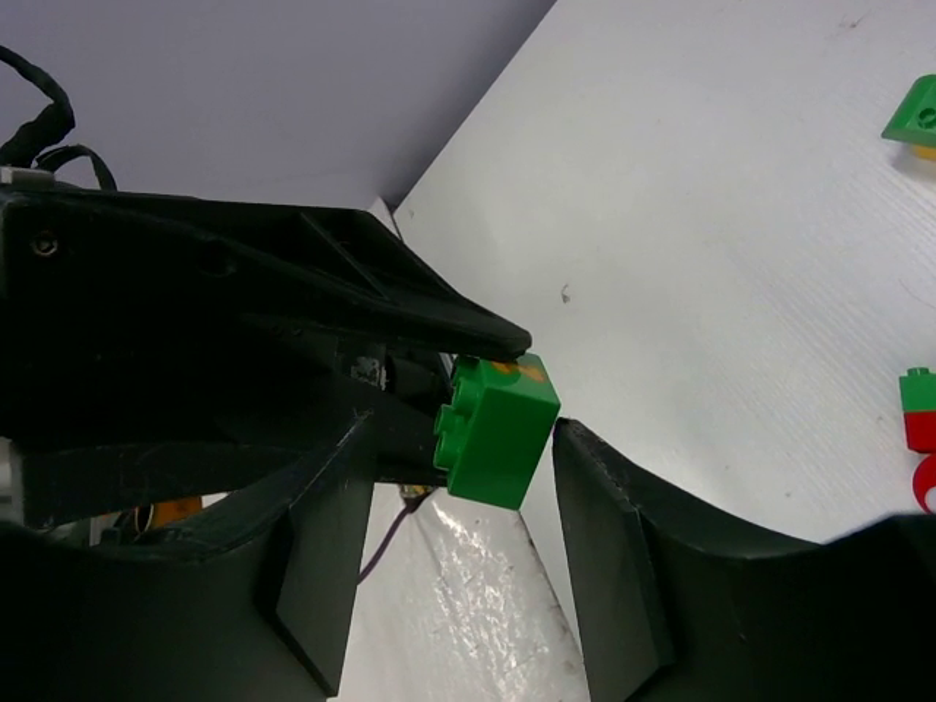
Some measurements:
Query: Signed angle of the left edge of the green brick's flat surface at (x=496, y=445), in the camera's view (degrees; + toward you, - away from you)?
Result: 5
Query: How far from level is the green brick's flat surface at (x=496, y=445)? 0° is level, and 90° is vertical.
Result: 57 degrees
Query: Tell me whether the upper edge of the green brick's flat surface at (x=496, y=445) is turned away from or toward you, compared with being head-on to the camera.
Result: Toward
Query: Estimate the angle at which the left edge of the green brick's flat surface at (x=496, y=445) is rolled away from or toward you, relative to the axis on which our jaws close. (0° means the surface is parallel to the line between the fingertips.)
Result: Toward by 2 degrees
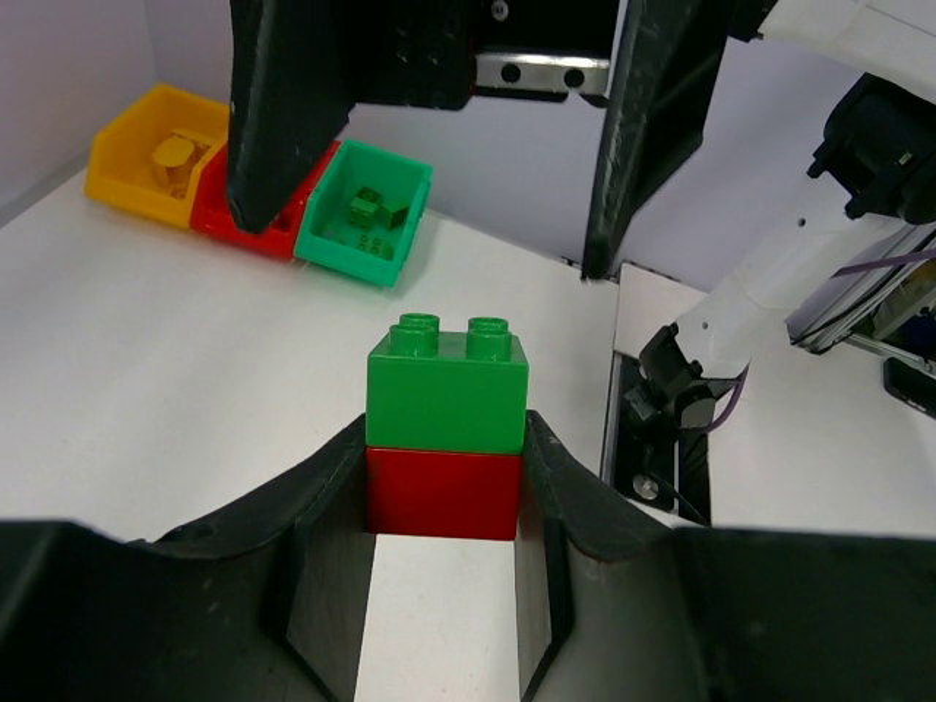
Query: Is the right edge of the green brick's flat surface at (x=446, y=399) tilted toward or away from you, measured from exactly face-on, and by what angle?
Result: Toward by 4 degrees
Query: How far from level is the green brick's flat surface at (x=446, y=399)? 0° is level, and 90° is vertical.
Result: 52 degrees
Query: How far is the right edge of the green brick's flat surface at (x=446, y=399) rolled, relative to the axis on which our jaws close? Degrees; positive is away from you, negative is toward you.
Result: -2
